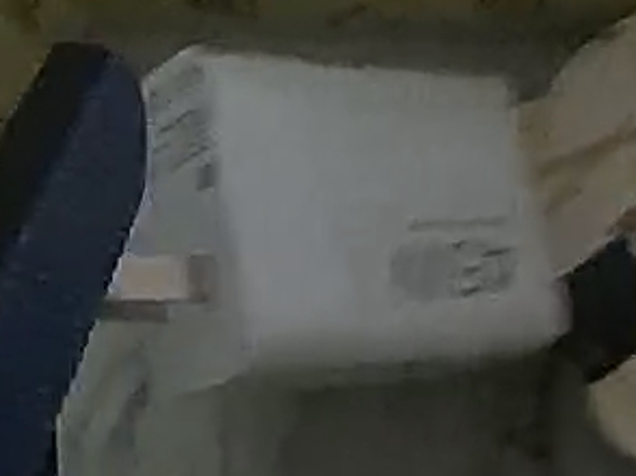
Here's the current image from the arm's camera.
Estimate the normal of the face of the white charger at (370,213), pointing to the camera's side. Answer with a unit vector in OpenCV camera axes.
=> [0.55, -0.19, -0.81]
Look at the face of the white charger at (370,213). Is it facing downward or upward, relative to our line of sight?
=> Up
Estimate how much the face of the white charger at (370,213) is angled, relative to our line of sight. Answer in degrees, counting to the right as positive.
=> 37
